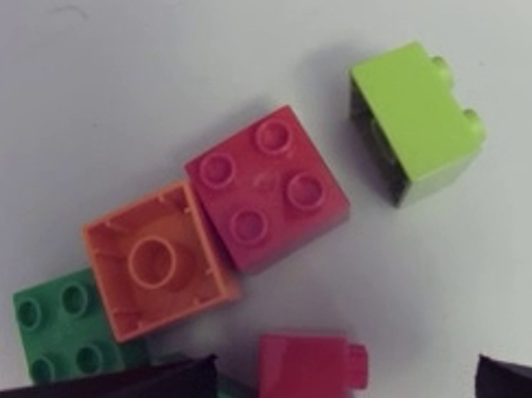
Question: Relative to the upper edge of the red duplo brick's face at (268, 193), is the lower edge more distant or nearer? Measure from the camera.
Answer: Nearer.

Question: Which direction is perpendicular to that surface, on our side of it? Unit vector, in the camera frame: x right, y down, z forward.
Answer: x=-0.17, y=-0.23, z=-0.96

